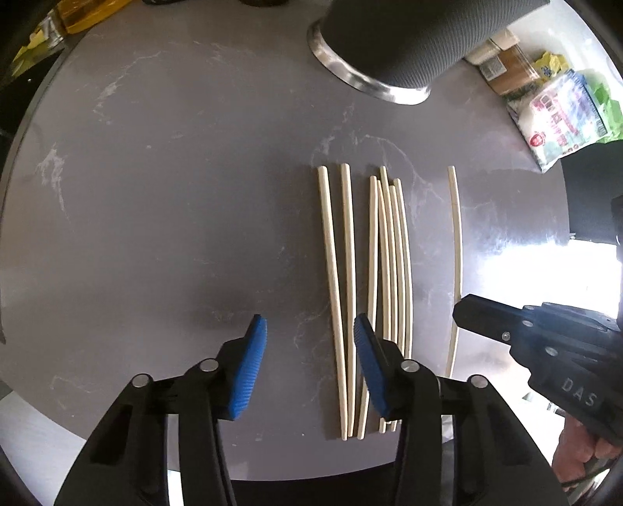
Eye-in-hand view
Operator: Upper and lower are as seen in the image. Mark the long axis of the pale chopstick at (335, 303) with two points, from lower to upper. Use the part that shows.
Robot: (345, 440) and (321, 166)
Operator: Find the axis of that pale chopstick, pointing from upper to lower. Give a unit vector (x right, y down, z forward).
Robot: [0.10, 0.99, 0.02]
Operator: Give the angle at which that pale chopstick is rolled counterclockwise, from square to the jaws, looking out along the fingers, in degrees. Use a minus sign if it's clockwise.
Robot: 6
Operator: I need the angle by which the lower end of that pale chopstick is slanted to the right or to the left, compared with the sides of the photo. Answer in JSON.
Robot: {"direction": "right", "degrees": 5}
